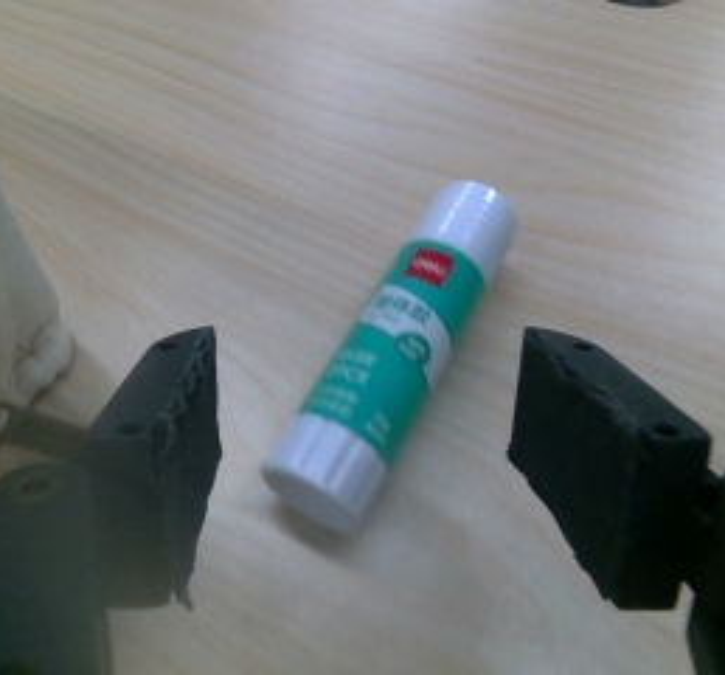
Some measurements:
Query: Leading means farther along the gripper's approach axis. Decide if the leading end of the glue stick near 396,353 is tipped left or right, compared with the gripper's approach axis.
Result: right
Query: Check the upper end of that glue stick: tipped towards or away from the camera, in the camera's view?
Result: away from the camera
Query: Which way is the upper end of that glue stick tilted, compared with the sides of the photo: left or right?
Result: right
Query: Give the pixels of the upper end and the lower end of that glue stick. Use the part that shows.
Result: 491,189 and 302,512
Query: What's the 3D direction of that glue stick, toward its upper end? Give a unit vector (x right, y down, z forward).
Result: x=0.47, y=-0.75, z=0.47
